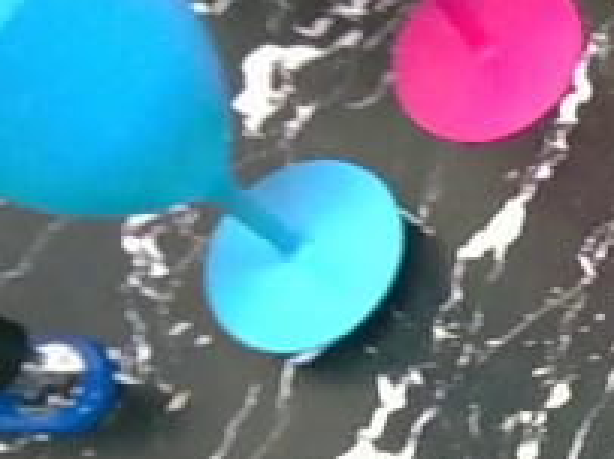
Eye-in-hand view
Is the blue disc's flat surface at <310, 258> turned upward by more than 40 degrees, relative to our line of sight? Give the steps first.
Normal (right, down, forward): (-0.53, -0.34, -0.78)
Result: No.

